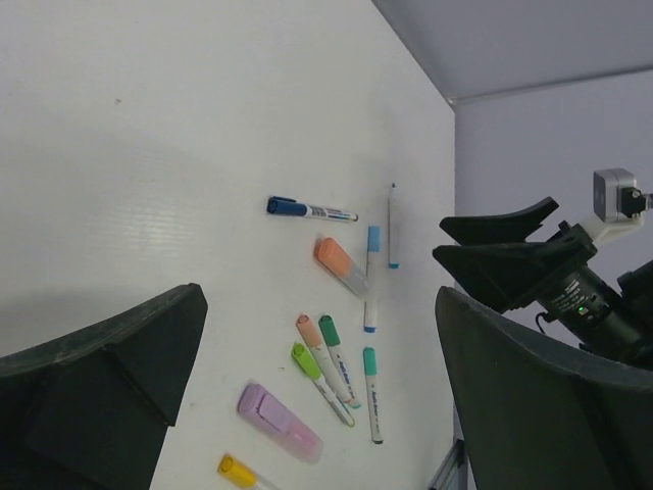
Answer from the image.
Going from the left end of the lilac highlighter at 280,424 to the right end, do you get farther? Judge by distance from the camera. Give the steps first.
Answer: Ends: right 320,457; left 241,393
Axis, left to right (right, down, forward): x=0.37, y=0.67, z=0.65
Result: Yes.
